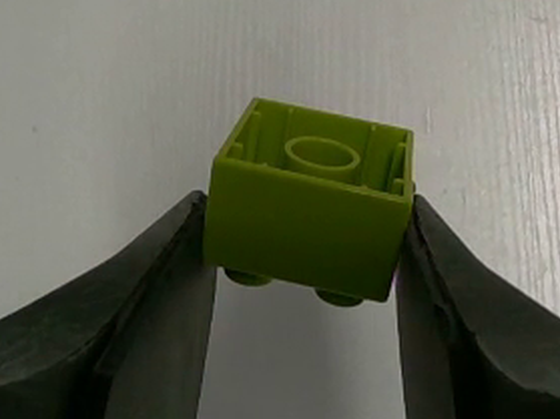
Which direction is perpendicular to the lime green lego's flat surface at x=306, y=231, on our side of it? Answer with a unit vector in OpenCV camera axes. [-0.18, 0.49, -0.85]
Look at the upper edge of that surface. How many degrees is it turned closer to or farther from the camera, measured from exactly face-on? closer by 31°
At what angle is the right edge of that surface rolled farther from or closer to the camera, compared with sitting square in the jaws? closer by 6°
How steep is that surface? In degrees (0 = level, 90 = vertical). 29°
